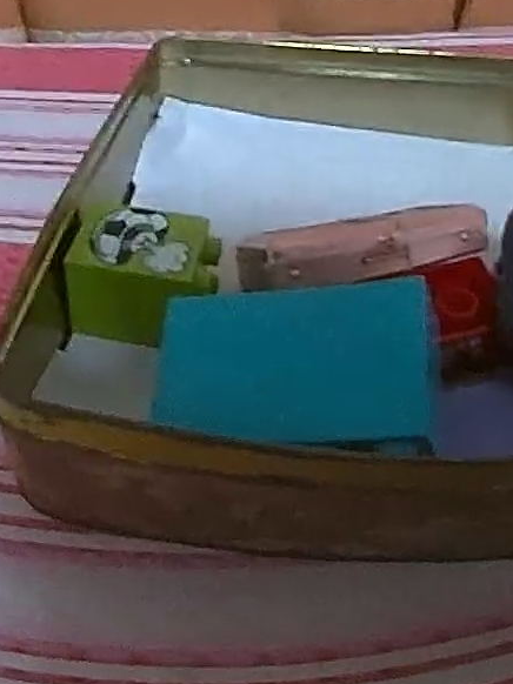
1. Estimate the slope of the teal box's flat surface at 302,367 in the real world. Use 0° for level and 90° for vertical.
9 degrees.
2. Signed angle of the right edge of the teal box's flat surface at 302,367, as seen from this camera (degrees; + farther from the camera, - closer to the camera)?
-3
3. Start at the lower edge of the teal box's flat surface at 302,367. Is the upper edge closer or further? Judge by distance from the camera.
Further.
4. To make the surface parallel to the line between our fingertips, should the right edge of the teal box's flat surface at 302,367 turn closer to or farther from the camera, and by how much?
Turn it farther from the camera by 9 degrees.
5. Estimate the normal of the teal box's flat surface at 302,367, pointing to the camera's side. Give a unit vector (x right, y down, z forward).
[-0.09, -0.58, -0.81]
